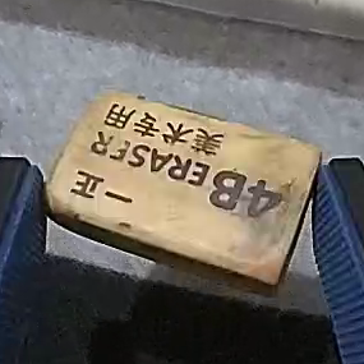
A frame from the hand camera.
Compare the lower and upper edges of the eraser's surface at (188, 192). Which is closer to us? the lower edge
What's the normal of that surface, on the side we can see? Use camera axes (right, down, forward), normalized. (-0.09, -0.39, -0.92)
